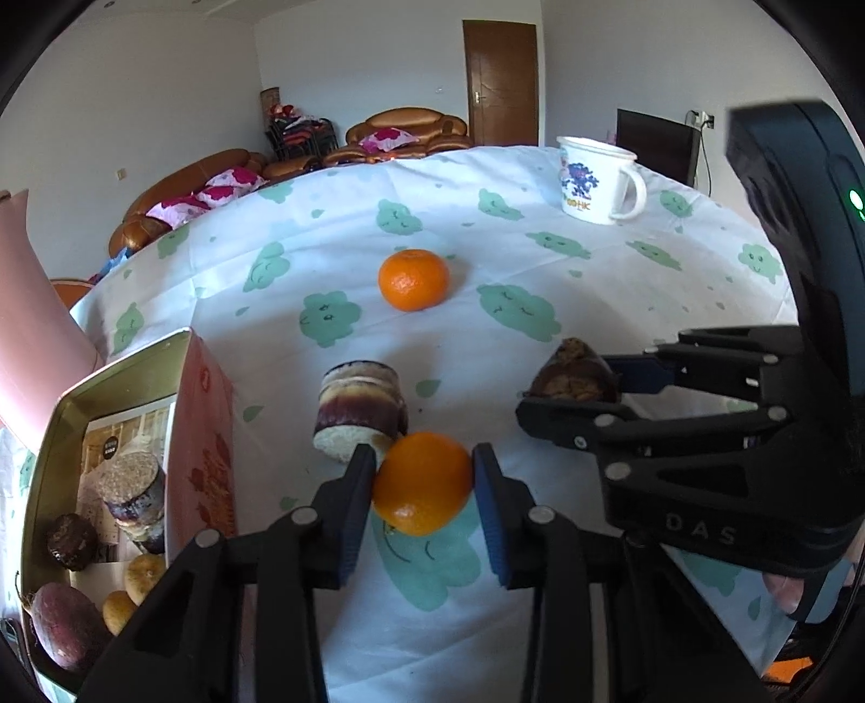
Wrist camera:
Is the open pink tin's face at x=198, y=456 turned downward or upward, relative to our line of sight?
Upward.
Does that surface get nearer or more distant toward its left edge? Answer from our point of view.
Nearer.
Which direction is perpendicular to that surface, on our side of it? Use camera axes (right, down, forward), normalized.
(0.92, -0.33, 0.22)
